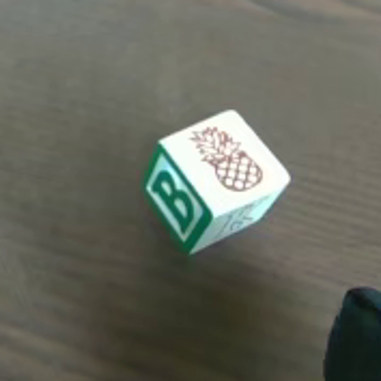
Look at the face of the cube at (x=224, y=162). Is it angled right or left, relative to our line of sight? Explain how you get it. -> Normal (right, down, forward): x=0.26, y=-0.47, z=-0.84
Result: Right
